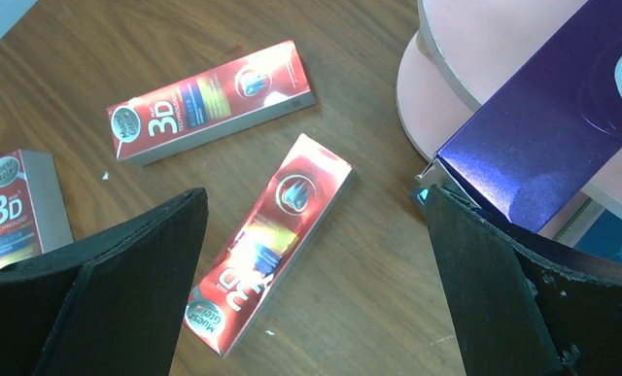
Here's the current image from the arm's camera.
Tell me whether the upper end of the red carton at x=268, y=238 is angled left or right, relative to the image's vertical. Right
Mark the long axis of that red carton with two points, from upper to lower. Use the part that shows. x=328, y=150 and x=199, y=340
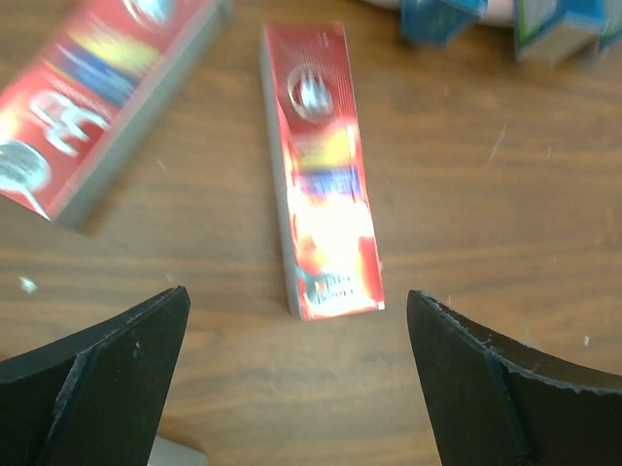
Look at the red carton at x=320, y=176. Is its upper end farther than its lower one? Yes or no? Yes
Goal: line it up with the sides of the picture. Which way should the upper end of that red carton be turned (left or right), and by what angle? Turn it 6 degrees right
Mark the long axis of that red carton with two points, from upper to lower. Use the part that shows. x=304, y=19 and x=335, y=317
